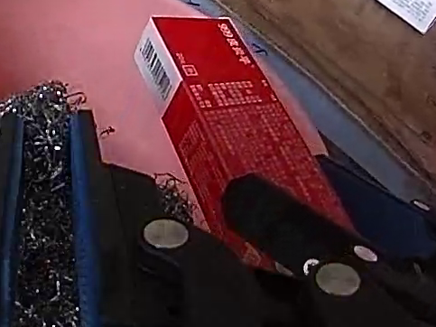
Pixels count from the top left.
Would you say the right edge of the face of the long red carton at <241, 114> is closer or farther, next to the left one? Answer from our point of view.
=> Farther
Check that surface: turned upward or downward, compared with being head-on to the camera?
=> Up
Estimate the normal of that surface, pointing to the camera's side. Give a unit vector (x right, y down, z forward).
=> x=0.39, y=-0.53, z=-0.75
